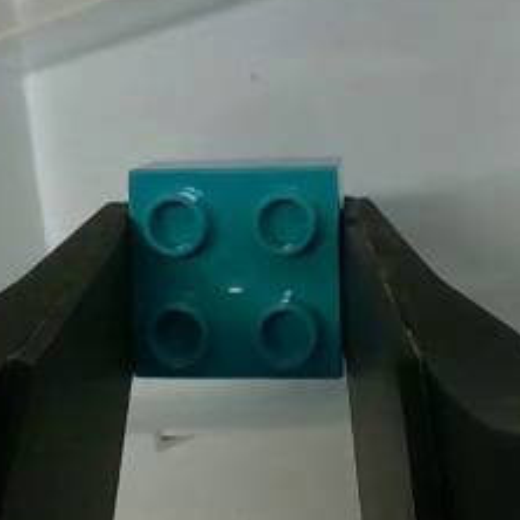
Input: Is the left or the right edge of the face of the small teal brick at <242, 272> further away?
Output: Left.
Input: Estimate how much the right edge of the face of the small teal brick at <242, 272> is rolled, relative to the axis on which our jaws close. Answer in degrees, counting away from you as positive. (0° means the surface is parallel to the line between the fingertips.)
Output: -6
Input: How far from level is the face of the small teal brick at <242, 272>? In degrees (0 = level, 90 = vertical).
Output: 26 degrees.
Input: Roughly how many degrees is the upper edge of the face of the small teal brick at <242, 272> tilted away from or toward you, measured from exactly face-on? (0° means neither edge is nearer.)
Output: Toward by 2 degrees.
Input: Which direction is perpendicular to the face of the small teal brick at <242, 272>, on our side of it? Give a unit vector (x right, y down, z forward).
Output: x=-0.13, y=0.03, z=-0.99
